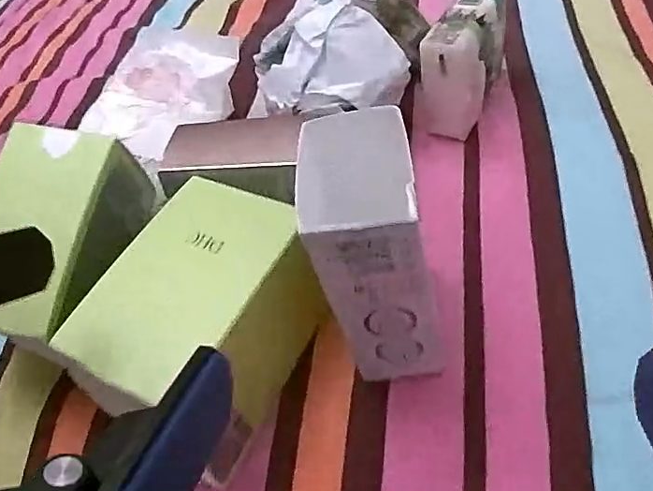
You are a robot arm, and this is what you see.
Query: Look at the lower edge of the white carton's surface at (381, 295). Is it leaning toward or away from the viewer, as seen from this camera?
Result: Away.
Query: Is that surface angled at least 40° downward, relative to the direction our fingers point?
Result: No.
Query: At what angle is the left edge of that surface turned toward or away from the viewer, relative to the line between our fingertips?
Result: 9° toward.
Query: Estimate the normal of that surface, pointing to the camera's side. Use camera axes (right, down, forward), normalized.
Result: (0.02, 0.71, -0.71)
